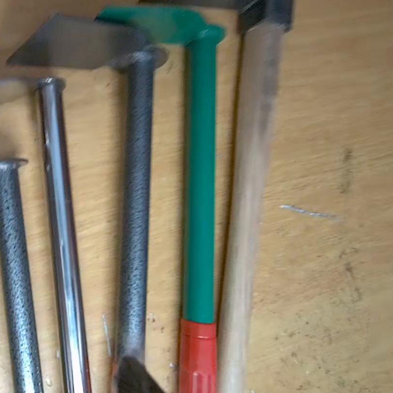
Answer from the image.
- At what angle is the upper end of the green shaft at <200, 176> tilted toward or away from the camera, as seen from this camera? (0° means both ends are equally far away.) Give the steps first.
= Ends: upper <202, 26>; lower <198, 322>
Axis, lower to upper (right, down, forward): [0.02, -1.00, 0.04]
Result: 6 deg away from the camera.
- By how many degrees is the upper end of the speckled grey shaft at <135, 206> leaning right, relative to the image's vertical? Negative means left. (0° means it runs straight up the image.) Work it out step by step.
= Ends: upper <141, 53>; lower <129, 362>
Result: 2
